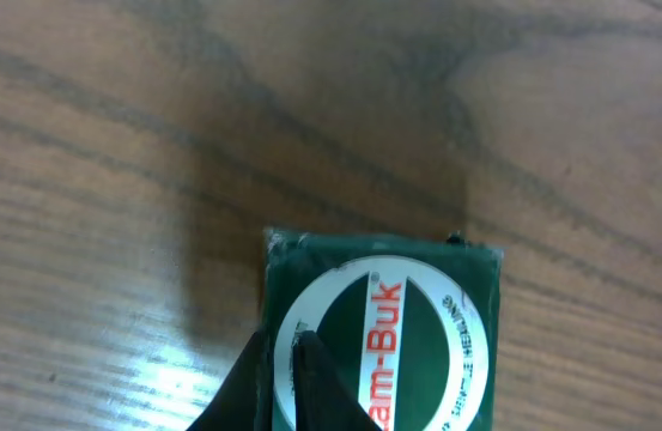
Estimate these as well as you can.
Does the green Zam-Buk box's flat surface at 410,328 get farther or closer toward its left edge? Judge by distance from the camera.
closer
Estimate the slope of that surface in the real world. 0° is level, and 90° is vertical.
4°
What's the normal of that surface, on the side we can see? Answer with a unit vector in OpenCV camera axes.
[0.18, -0.03, -0.98]
